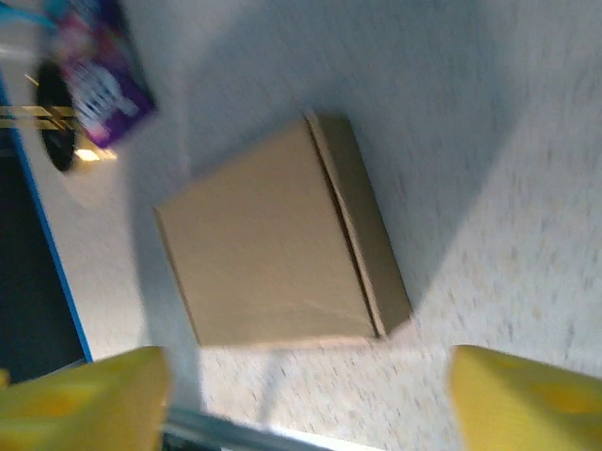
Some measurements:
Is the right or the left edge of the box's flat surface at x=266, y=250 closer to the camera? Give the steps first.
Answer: Normal (right, down, forward): (-0.62, 0.21, -0.76)
Result: right
